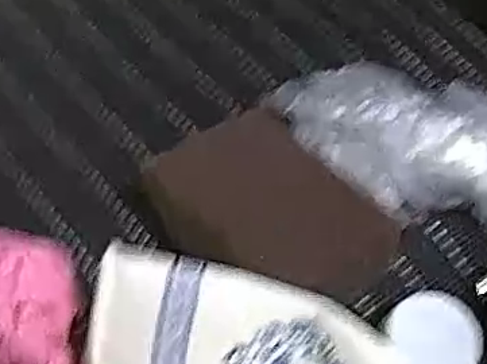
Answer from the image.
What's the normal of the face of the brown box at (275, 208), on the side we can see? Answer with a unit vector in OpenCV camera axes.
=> (0.02, -0.70, -0.72)
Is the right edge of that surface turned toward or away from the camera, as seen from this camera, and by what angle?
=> 4 deg away.
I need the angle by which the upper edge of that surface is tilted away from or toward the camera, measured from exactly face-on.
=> 42 deg away.
